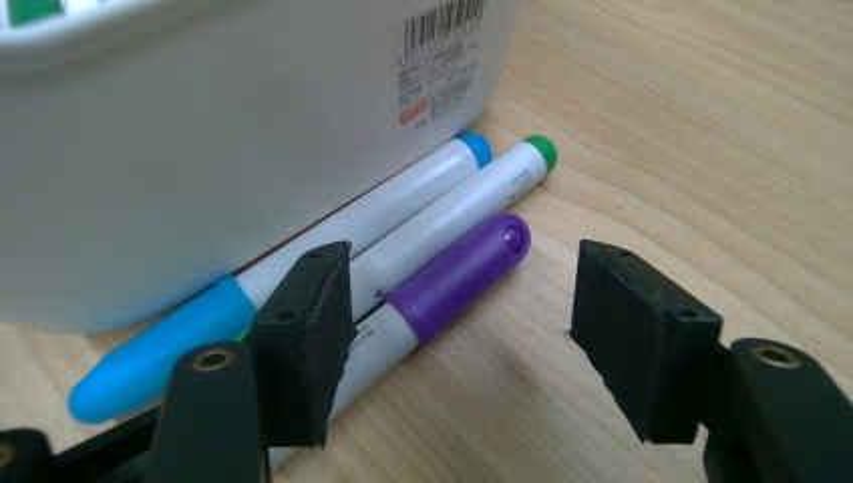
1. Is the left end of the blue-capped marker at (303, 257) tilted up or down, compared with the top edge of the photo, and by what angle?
down by 32°
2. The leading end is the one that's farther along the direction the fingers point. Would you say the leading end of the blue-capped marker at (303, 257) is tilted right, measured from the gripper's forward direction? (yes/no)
yes
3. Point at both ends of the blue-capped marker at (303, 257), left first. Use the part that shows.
(66, 406) and (486, 141)
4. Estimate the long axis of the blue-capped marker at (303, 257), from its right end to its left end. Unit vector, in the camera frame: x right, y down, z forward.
[-0.77, 0.53, -0.34]
